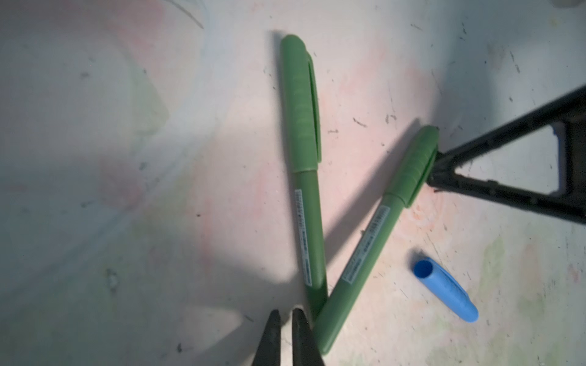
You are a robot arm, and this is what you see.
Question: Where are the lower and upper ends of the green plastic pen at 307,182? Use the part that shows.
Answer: 318,320 and 294,34

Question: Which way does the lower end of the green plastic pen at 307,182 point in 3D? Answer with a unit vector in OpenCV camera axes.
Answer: x=0.09, y=0.99, z=-0.05

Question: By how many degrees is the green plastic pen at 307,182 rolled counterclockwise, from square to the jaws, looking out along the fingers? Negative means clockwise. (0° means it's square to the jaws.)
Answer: 6

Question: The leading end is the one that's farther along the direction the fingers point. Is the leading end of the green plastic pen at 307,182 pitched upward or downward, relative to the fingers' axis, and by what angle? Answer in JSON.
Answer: {"direction": "up", "degrees": 65}

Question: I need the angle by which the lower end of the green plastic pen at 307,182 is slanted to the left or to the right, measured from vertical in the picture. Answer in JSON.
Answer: {"direction": "right", "degrees": 5}

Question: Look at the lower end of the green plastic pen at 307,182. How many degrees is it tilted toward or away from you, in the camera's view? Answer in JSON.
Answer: {"direction": "toward", "degrees": 3}

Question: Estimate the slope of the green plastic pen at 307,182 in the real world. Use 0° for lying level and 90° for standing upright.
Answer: 0°

